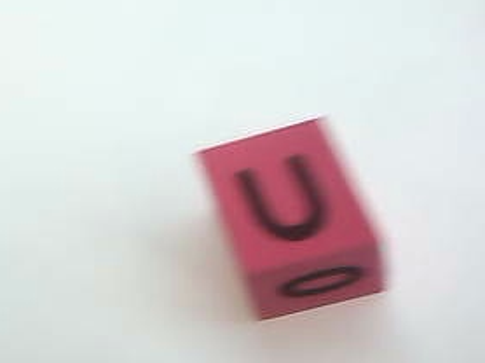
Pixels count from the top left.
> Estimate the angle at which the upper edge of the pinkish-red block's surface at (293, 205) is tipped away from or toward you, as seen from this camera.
away by 24 degrees
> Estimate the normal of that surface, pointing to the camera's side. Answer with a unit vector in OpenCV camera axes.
x=-0.09, y=-0.43, z=-0.90
